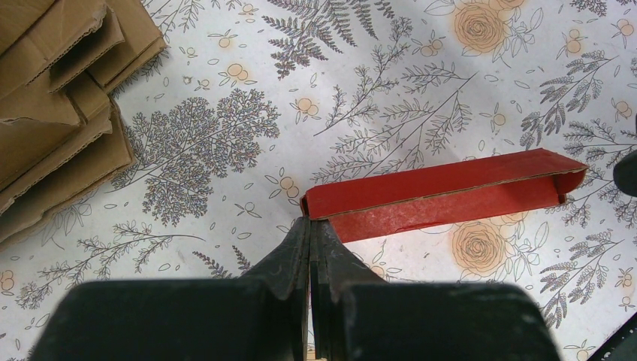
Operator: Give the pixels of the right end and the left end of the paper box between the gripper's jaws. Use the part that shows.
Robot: [588, 171] and [303, 220]
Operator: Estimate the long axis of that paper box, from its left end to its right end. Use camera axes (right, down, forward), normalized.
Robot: (0.99, -0.17, 0.02)
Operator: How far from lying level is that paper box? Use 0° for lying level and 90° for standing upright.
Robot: 1°
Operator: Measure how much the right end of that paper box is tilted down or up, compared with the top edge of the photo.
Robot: 10° up
